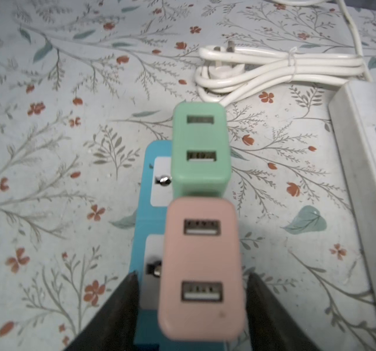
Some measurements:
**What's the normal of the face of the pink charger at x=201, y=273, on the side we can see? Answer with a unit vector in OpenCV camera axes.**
[-0.04, -0.46, -0.89]

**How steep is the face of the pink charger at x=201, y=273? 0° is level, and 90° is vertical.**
2°

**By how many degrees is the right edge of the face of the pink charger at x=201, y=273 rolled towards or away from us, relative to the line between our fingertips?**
towards us by 1°

